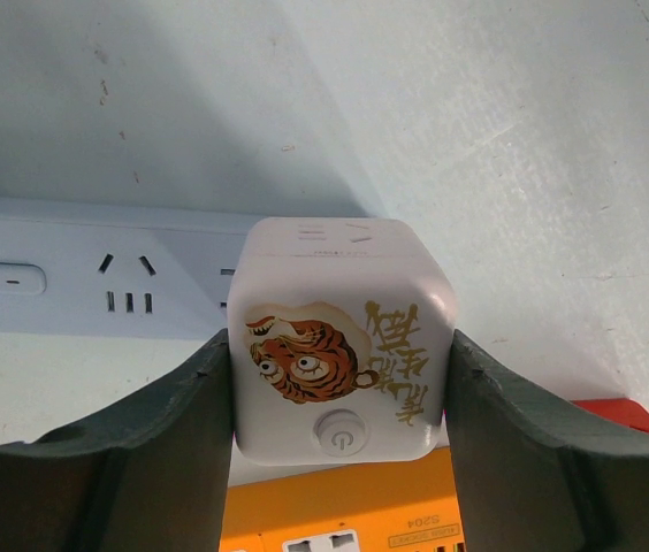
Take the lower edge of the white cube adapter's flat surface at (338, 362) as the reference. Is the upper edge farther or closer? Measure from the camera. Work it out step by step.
Normal (right, down, forward): [0.02, 0.31, -0.95]
Result: closer
